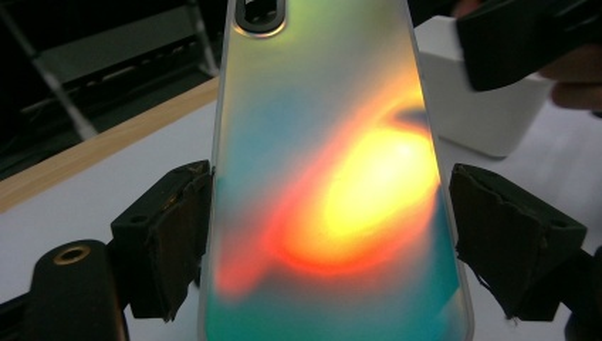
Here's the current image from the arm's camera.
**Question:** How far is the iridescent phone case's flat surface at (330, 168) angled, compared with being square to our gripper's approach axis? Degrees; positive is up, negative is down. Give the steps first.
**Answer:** Normal (right, down, forward): x=0.07, y=-0.34, z=-0.94
Fingers: x=0.00, y=-0.30, z=0.95
Result: 37

